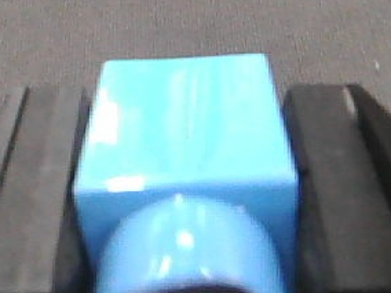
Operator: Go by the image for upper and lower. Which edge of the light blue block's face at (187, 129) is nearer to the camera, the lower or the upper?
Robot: the lower edge
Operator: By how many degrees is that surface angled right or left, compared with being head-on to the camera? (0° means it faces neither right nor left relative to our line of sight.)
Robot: 1° right
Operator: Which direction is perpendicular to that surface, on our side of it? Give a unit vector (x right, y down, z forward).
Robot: (0.02, -0.72, -0.70)
